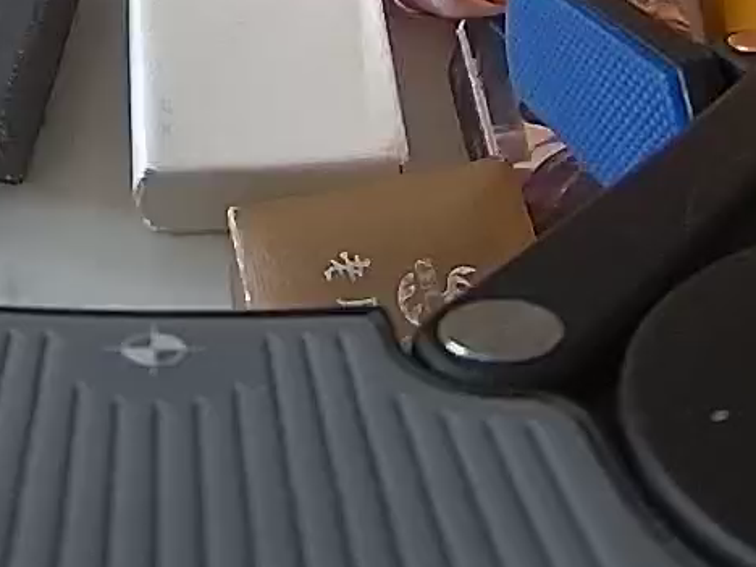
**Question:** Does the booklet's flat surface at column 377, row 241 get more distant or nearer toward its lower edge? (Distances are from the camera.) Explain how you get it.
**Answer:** Normal (right, down, forward): [0.07, -0.35, -0.93]
Result: Nearer.

